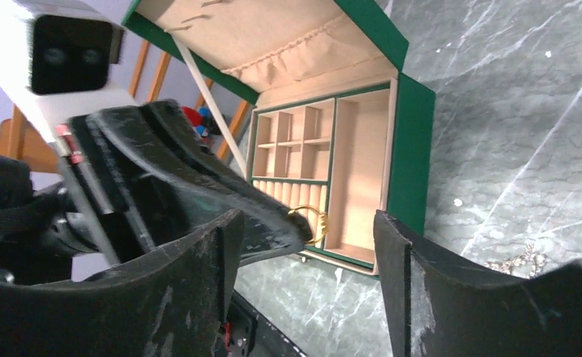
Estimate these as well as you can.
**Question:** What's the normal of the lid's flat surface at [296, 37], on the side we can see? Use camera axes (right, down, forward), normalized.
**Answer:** x=-0.35, y=0.91, z=-0.22

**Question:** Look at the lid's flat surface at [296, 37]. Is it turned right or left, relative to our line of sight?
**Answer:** Left

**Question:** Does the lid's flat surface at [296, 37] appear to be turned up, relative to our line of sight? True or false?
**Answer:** False

